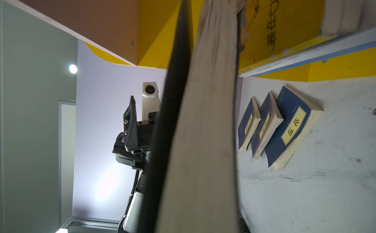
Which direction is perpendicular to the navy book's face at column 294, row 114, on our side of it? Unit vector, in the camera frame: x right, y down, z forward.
x=-0.99, y=-0.15, z=0.05
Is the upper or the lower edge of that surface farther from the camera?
upper
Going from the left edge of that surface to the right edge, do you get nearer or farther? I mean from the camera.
nearer
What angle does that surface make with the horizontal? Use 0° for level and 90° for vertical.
4°
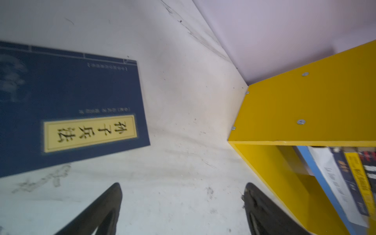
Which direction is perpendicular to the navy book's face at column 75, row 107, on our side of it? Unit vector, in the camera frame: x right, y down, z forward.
x=0.53, y=-0.26, z=-0.81
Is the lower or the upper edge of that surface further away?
upper
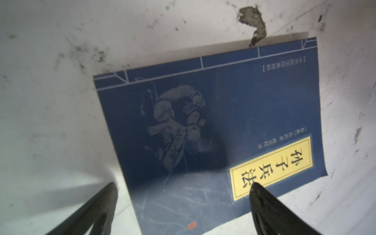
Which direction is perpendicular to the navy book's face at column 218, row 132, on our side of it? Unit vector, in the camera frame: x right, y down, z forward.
x=0.29, y=0.17, z=-0.94
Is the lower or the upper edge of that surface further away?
lower
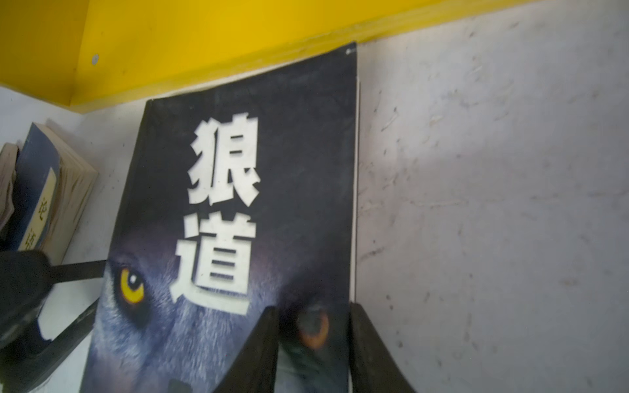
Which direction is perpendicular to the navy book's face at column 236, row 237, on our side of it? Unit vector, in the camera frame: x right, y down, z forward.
x=-0.30, y=-0.16, z=-0.94
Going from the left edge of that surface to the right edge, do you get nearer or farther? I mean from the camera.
nearer
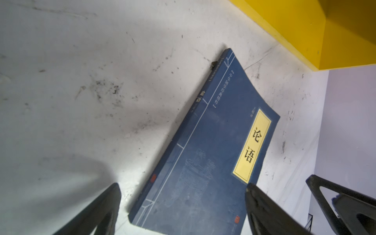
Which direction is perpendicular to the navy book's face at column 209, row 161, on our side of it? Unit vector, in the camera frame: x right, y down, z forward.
x=0.51, y=0.03, z=-0.86
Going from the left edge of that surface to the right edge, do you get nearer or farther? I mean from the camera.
farther
